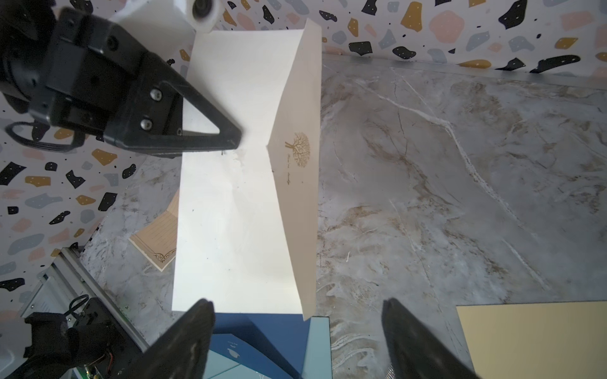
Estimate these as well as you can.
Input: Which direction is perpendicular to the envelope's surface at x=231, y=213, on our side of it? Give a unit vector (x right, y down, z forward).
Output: x=-0.11, y=0.00, z=-0.99
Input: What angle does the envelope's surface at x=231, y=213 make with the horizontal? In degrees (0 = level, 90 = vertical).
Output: 24 degrees
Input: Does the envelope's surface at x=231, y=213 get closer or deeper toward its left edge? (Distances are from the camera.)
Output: deeper
